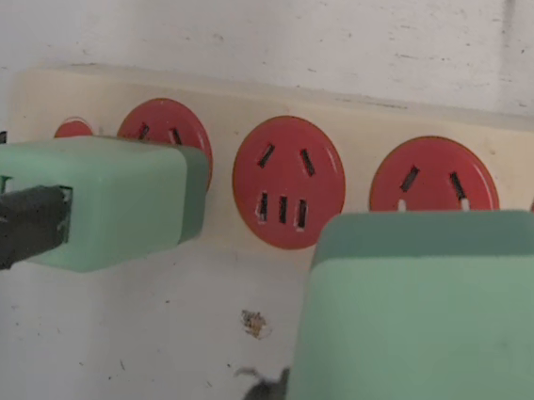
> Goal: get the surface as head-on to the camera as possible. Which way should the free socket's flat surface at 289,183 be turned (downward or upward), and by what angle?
Turn it upward by 10°
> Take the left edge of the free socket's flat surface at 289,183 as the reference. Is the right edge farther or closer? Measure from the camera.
Closer
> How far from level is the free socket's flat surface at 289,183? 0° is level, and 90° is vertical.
4°
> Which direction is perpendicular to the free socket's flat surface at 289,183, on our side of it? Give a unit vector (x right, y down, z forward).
[-0.46, 0.18, -0.87]
